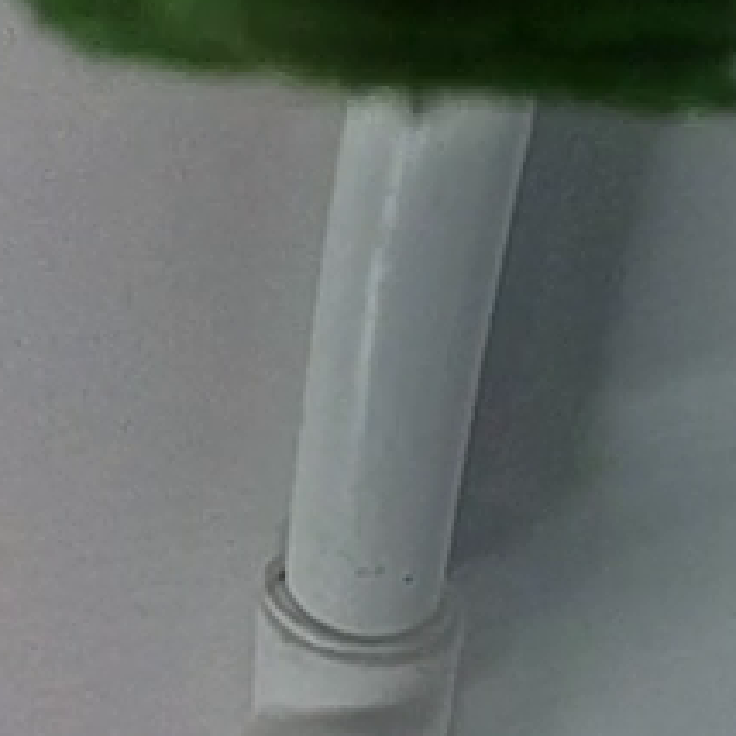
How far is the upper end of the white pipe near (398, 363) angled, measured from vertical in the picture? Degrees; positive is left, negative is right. -9
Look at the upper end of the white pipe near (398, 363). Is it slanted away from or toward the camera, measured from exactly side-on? Toward
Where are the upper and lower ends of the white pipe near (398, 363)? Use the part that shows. (451, 90) and (359, 639)
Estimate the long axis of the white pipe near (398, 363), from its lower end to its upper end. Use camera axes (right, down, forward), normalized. x=0.15, y=-0.95, z=-0.27
